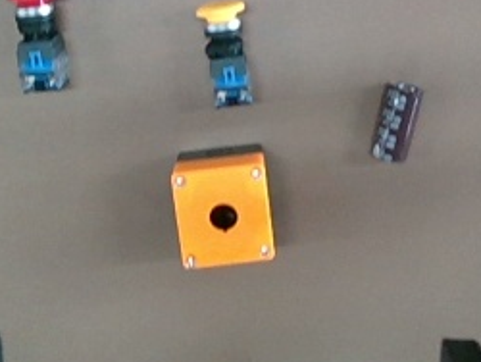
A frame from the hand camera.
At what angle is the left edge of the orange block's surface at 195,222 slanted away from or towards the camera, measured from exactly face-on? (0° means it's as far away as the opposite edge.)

5° away

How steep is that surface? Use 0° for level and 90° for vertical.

2°

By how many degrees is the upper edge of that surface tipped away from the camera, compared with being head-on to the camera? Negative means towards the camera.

-21

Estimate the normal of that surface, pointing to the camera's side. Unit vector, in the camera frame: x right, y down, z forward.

x=-0.02, y=0.30, z=-0.95

